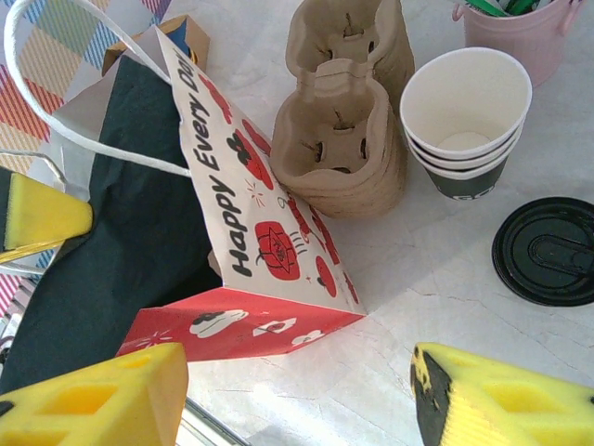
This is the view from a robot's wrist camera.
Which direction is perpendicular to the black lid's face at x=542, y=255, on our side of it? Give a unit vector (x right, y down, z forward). (-0.39, -0.14, -0.91)
